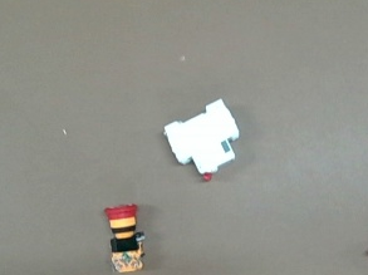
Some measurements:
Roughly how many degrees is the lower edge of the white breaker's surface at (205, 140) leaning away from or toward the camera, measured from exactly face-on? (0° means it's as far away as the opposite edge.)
6 degrees toward
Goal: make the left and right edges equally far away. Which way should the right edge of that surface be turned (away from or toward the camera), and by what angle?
turn it 5 degrees away from the camera
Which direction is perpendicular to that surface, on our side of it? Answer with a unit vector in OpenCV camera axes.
[-0.13, -0.11, -0.99]
